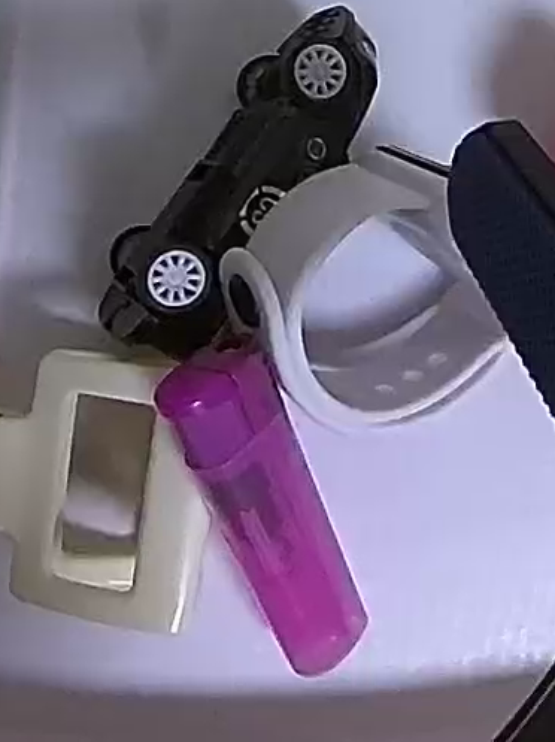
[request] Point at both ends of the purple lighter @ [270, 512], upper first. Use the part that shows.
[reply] [200, 353] and [341, 667]
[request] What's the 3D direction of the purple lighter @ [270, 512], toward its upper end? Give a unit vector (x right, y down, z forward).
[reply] (-0.32, -0.78, -0.54)
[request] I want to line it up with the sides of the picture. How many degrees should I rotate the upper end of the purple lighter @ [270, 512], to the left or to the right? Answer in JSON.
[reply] {"turn": "right", "degrees": 24}
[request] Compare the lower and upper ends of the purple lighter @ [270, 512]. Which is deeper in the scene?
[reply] lower
